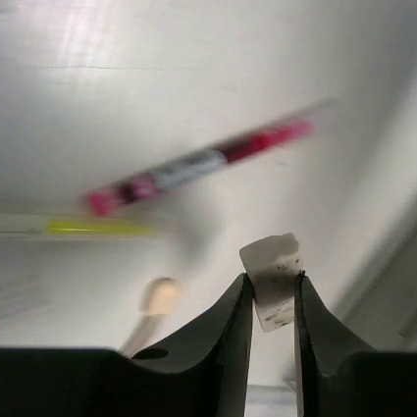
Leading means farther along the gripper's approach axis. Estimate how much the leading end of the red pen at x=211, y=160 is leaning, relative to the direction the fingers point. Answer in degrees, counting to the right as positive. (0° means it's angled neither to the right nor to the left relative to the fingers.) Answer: 50
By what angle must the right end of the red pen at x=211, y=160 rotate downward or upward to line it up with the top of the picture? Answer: turn it 21° downward
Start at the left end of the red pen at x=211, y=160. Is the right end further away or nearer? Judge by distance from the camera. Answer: further away
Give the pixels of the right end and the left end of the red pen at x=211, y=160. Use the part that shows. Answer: x=325, y=116 and x=90, y=207
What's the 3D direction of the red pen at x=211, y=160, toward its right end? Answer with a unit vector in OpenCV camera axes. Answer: (0.86, -0.40, 0.33)
